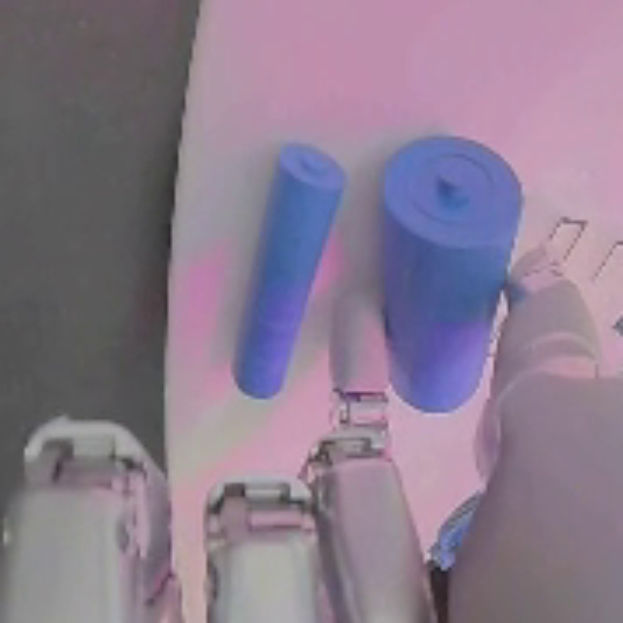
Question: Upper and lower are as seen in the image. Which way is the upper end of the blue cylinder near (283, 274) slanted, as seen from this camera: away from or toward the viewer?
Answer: Toward.

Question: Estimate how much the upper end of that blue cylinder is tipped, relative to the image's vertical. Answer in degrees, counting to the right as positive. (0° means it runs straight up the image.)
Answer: 16

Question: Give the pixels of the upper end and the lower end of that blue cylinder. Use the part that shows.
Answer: (321, 153) and (250, 396)

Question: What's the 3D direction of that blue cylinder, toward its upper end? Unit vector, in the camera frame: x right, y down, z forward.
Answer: (0.31, -0.74, -0.59)

